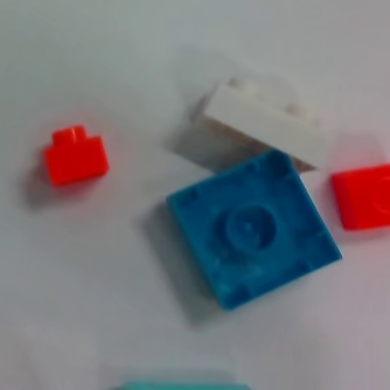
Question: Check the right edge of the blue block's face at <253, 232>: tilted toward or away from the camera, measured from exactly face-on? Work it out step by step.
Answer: Normal (right, down, forward): [0.11, 0.03, -0.99]
Result: Away.

